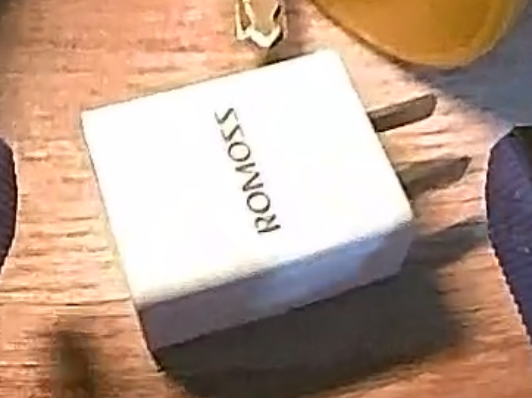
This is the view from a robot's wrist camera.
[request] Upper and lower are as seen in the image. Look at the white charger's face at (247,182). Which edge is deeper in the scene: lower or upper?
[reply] upper
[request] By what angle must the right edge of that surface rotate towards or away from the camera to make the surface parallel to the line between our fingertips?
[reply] turn it 2° towards the camera
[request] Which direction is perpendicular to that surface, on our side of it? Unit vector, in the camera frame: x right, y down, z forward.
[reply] [0.05, -0.44, -0.90]
